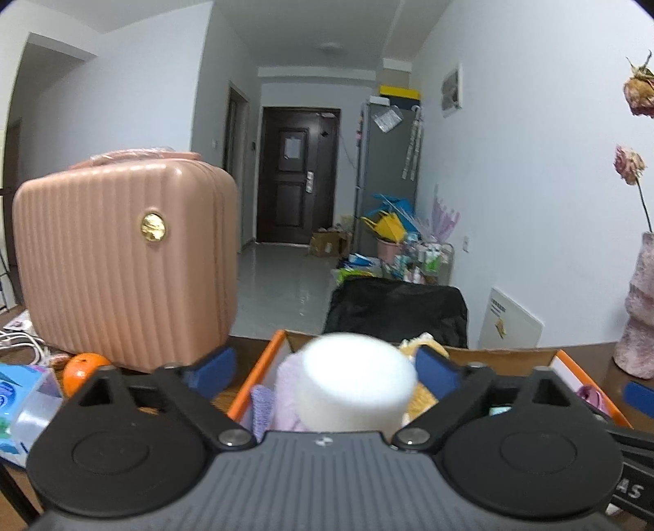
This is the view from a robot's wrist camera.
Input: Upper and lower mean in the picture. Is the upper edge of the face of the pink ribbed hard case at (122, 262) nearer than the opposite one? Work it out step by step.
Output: Normal (right, down, forward): [0.02, 0.26, -0.97]
Result: Yes.
